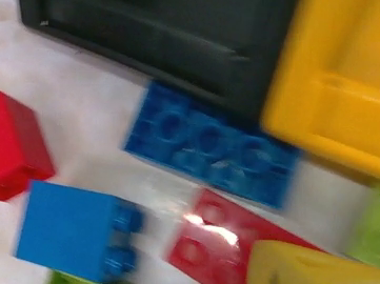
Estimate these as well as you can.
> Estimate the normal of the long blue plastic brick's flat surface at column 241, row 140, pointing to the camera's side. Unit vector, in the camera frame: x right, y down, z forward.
x=-0.18, y=-0.20, z=-0.96
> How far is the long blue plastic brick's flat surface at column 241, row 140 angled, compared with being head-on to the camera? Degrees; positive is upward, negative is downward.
12
